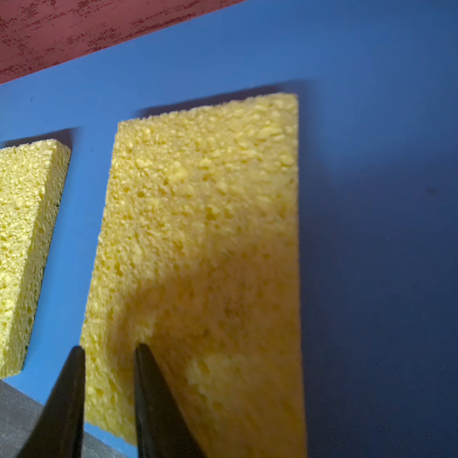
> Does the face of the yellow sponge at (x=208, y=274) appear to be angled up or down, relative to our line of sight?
up
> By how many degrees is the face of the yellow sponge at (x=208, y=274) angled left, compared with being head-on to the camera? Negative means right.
11
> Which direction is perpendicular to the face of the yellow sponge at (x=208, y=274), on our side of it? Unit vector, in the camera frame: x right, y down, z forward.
(-0.13, -0.28, -0.95)
